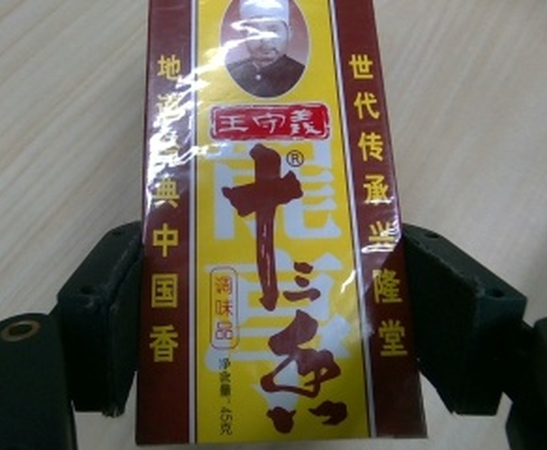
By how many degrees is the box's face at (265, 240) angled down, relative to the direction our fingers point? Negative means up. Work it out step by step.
Normal (right, down, forward): [0.10, -0.25, -0.96]
Fingers: [-0.09, -0.30, 0.95]
Result: -32

